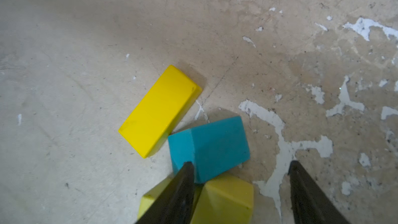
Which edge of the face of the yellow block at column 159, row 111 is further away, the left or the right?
The left edge.
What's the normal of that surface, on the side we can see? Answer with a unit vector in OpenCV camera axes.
(-0.33, -0.02, -0.94)
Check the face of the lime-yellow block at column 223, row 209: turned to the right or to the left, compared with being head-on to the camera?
To the left.
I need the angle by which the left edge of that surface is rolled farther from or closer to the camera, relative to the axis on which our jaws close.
Farther from the camera by 4 degrees.
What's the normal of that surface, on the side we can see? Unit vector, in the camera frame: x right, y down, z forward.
(-0.29, 0.03, -0.96)
